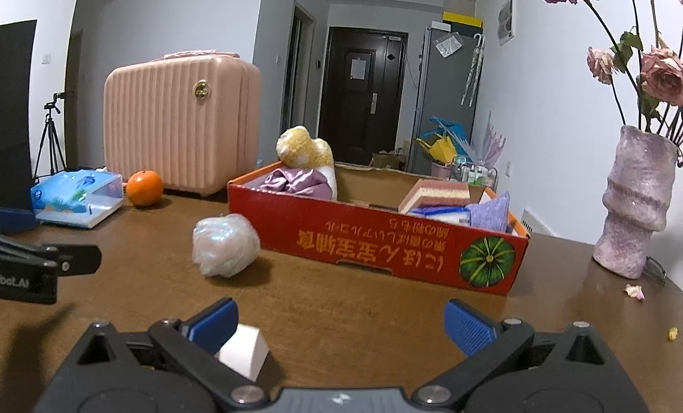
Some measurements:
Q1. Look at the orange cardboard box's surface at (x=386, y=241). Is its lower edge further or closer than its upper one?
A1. further

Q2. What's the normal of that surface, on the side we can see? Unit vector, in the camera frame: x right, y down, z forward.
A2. [-0.23, 0.32, -0.92]

